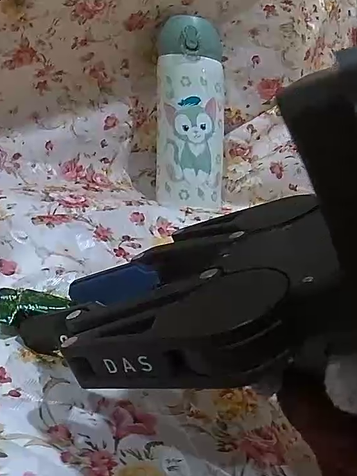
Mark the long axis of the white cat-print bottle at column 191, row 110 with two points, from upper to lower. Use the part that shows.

column 188, row 14 and column 187, row 207

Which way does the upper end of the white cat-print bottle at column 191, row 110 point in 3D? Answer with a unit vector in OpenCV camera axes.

[0.12, -0.98, -0.16]

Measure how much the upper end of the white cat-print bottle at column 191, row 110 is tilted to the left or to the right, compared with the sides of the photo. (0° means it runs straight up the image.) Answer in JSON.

{"direction": "none", "degrees": 0}

